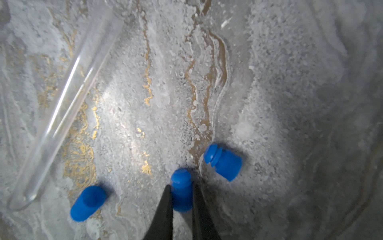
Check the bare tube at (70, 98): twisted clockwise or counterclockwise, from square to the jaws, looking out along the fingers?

Clockwise

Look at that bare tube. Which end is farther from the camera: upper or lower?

Lower

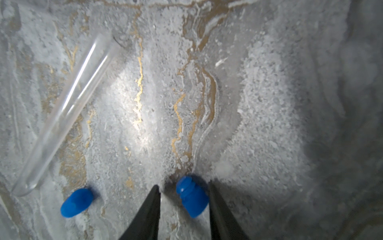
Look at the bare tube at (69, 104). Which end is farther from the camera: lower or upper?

Lower

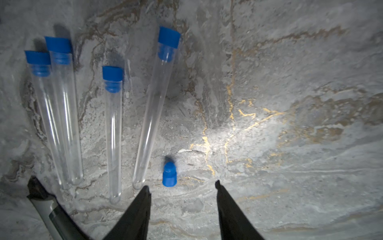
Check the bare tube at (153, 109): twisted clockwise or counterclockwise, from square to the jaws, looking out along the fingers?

Clockwise

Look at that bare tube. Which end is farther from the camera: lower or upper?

Lower

